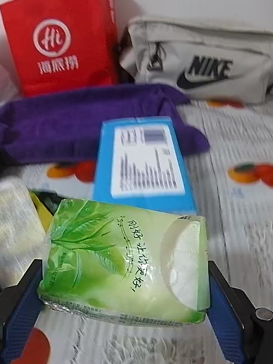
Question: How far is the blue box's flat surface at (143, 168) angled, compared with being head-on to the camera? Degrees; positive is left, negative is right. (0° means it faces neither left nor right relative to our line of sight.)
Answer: 4

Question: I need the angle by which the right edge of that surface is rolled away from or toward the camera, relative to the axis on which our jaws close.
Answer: 6 deg toward the camera

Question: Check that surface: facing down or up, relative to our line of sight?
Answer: up

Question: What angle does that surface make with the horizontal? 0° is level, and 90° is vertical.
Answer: 2 deg

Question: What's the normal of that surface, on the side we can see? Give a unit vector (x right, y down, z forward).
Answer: (-0.06, -0.73, -0.68)

